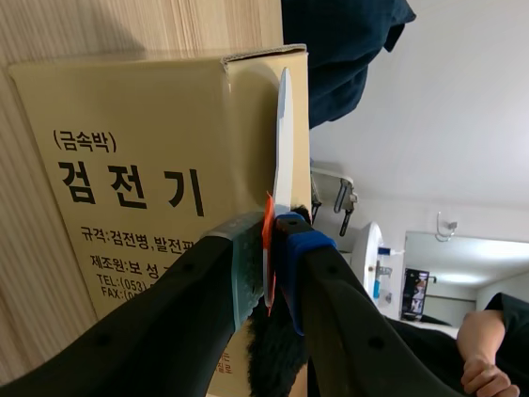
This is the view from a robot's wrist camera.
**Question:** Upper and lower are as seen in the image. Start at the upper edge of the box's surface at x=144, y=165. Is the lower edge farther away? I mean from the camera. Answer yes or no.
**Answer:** yes

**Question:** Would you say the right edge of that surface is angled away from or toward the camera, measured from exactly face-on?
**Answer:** toward

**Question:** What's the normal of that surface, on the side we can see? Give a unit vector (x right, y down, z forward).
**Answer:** [-0.40, 0.38, -0.83]

